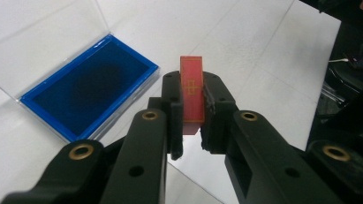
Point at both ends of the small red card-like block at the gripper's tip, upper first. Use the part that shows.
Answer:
<190, 55> and <194, 134>
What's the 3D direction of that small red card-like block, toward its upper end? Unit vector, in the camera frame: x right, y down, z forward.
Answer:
[-0.04, -0.96, 0.26]
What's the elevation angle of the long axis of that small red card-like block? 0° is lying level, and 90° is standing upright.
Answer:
13 deg.
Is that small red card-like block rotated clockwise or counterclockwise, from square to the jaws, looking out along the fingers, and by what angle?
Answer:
Counterclockwise by 2 deg.
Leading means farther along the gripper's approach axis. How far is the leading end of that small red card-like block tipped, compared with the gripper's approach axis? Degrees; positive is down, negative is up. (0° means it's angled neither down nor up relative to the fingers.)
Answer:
-59
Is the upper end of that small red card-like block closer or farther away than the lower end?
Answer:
Farther away.
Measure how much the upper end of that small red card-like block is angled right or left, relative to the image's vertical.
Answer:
Left by 3 deg.
